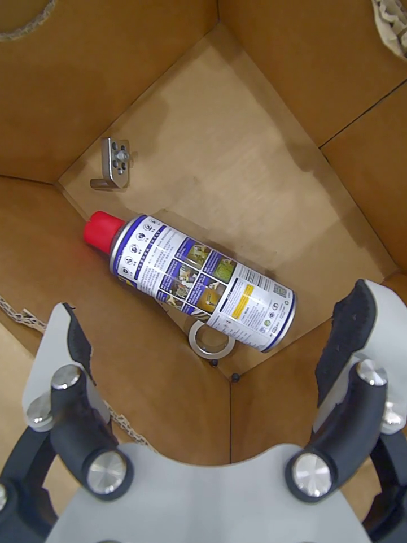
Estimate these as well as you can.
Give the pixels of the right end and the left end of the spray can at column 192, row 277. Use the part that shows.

column 288, row 329 and column 88, row 221

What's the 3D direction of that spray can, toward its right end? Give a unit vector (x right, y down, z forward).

x=0.88, y=0.48, z=-0.05

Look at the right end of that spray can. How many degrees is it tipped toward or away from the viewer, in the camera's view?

Toward by 5°

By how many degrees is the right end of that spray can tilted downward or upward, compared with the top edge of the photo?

Down by 28°

